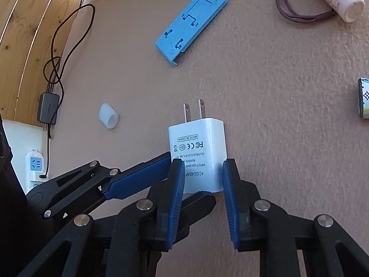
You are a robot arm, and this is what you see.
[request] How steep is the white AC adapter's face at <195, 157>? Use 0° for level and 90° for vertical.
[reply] 3°.
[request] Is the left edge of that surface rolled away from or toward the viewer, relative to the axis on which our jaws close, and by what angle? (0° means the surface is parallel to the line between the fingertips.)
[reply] 32° away.
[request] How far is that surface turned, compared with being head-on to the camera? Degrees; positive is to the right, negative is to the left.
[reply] -33
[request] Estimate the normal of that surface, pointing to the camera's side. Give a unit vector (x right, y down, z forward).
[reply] [-0.59, -0.10, -0.80]
